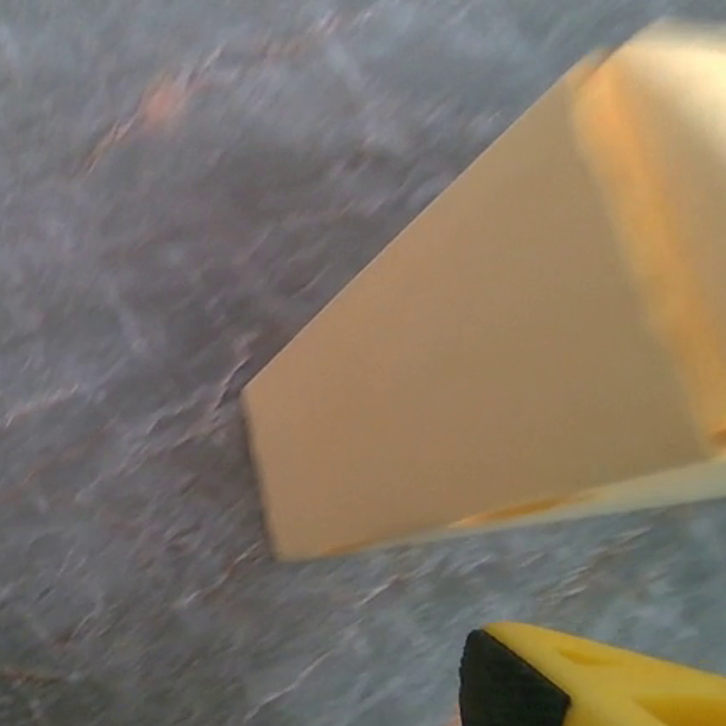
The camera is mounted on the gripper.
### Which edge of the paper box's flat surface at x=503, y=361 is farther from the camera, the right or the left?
Left

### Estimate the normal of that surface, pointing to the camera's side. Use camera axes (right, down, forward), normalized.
(-0.85, 0.06, -0.52)

